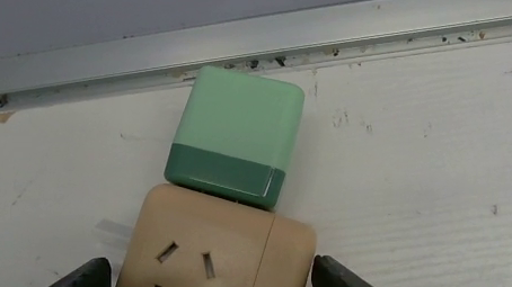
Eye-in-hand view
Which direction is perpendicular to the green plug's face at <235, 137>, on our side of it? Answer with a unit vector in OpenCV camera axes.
x=-0.05, y=-0.34, z=-0.94

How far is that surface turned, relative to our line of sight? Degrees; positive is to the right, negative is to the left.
-6

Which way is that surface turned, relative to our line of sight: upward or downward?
upward

